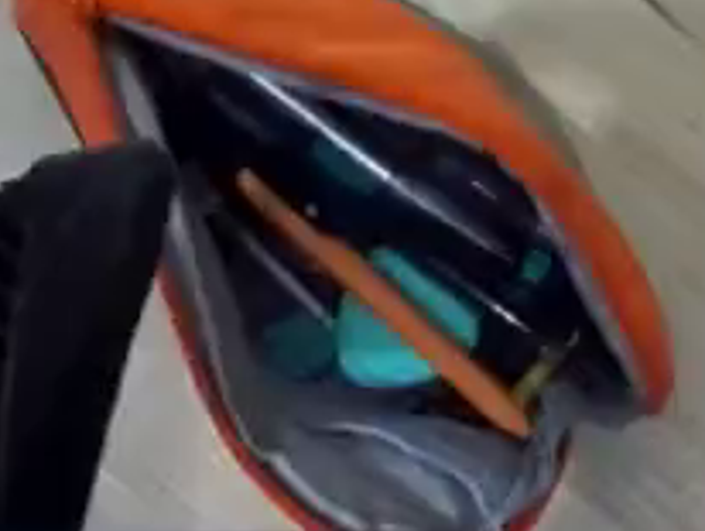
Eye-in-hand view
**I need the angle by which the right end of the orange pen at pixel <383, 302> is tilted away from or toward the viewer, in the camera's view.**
10° away

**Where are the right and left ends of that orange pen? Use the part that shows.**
<532, 432> and <237, 176>

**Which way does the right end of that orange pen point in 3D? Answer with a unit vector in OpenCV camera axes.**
x=0.75, y=0.65, z=0.14

